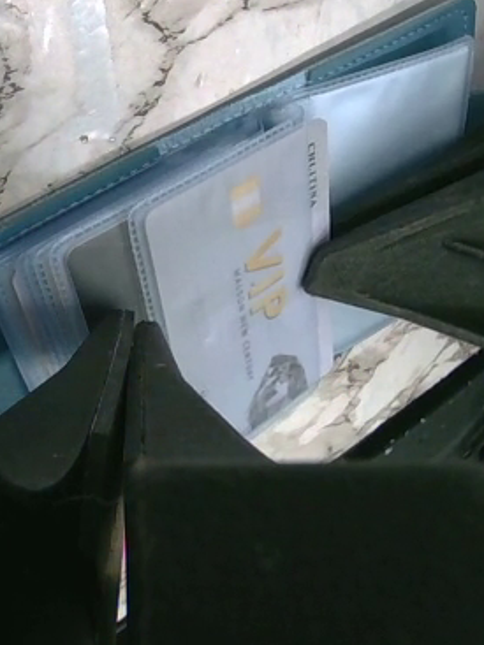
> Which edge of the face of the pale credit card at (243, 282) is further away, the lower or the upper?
Lower
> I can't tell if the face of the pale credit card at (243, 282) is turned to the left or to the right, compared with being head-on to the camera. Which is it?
Right
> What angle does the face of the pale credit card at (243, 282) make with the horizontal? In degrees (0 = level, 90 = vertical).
4 degrees
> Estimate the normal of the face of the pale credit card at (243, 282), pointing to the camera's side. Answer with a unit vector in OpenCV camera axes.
[0.65, 0.47, -0.59]
